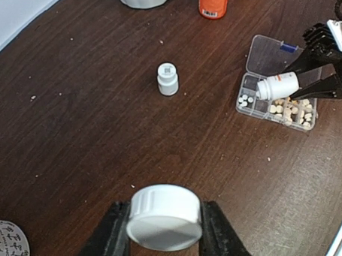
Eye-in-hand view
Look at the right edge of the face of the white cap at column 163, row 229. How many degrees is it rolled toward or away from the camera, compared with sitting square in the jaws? 4 degrees toward
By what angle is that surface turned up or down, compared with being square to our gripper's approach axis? 1 degree down
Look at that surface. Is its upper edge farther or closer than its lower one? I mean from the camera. closer
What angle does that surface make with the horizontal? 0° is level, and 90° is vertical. 56 degrees
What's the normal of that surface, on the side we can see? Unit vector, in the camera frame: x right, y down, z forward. (-0.04, 0.57, -0.82)
